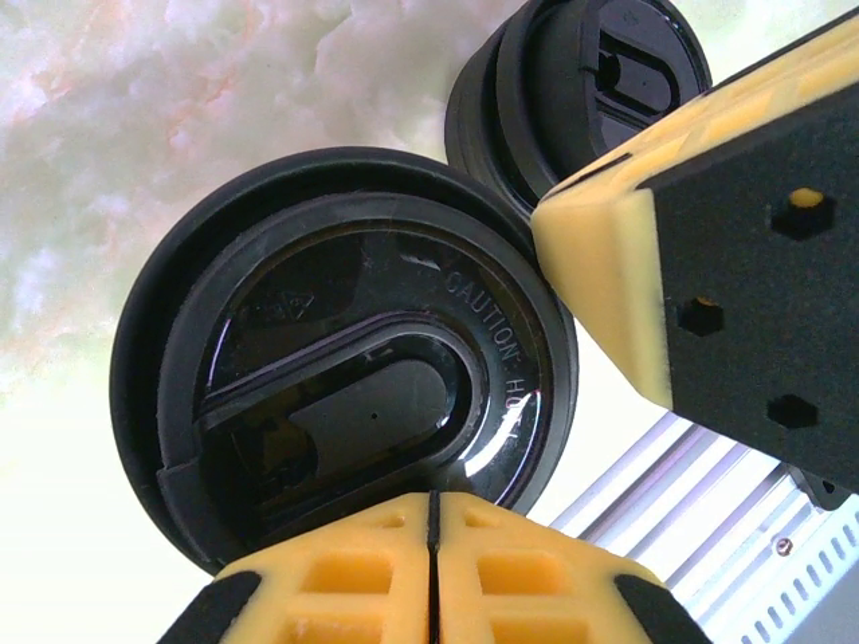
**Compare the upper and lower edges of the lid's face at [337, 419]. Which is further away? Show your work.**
Normal (right, down, forward): [0.33, 0.07, -0.94]
Result: lower

